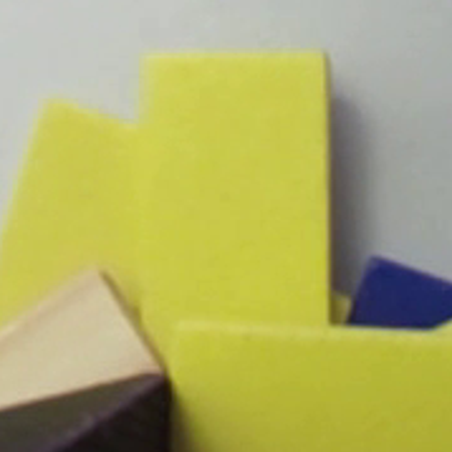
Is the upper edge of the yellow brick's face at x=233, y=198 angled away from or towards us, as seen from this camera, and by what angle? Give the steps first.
Normal (right, down, forward): (-0.14, -0.01, -0.99)
Result: 2° away.
